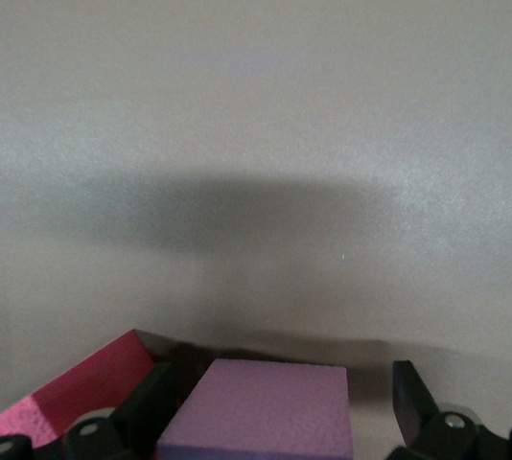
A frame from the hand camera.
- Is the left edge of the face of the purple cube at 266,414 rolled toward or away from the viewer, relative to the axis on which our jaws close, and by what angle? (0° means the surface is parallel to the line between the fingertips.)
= Toward by 3°.
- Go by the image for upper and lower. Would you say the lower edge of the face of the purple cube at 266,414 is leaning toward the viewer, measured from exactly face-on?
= Yes.
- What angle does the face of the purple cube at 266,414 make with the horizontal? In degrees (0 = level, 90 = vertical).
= 87°.
